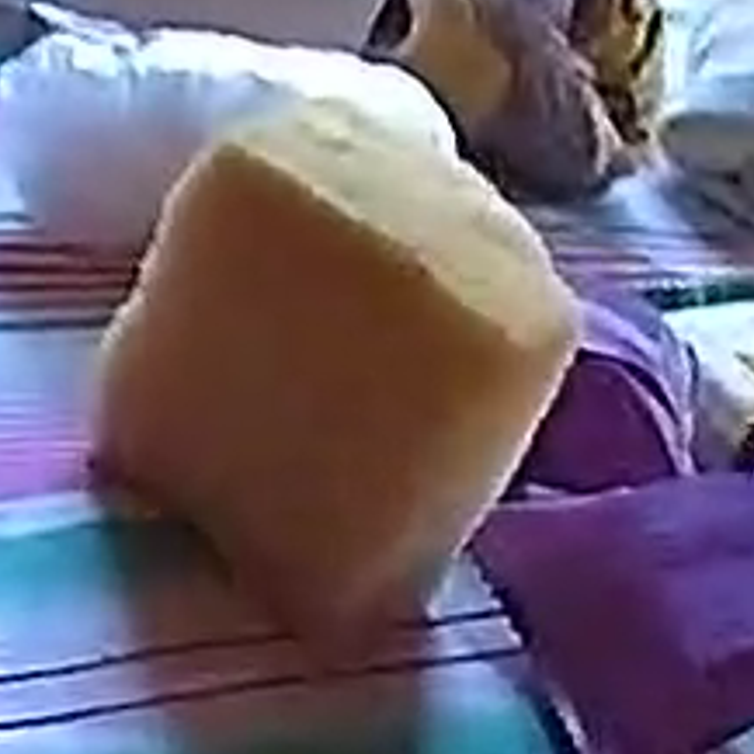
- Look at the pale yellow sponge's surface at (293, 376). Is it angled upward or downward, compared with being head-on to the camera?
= Downward
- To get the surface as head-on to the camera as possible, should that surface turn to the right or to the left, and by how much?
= Turn it to the right by 34 deg
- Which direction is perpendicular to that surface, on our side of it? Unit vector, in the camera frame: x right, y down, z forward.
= x=-0.50, y=0.29, z=-0.82
